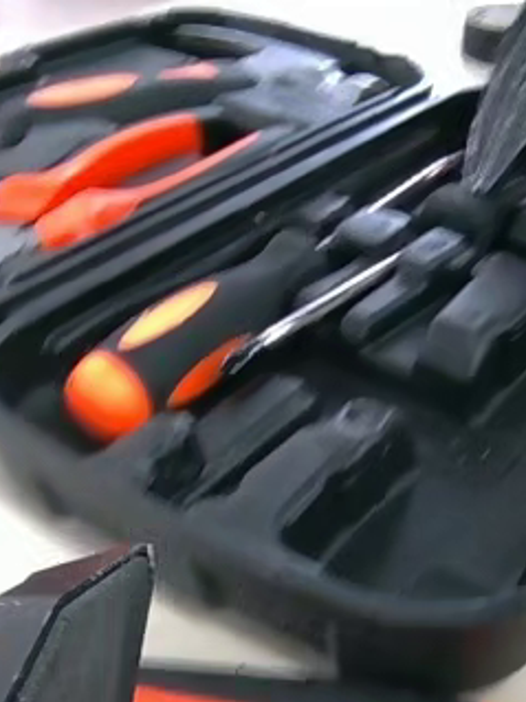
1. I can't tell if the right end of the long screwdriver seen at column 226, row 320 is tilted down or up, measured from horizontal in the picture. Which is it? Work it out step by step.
Ends: right column 376, row 224; left column 75, row 417
Result: up
